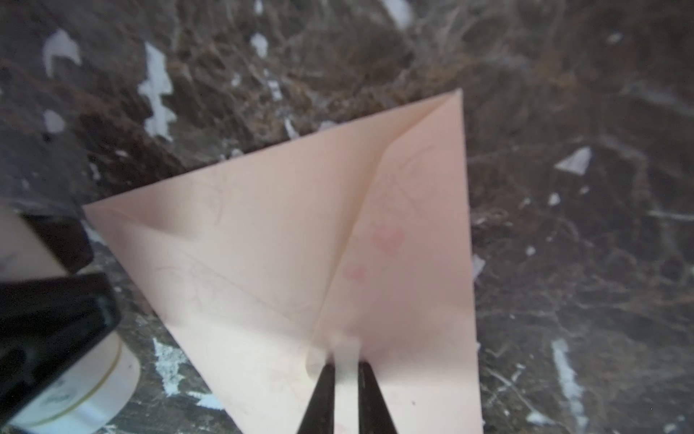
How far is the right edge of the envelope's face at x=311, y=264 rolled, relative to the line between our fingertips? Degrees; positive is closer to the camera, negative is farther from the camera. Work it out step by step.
Normal (right, down, forward): [-0.09, 0.42, -0.90]
Line between the fingertips: [1.00, 0.00, 0.02]
Result: 6

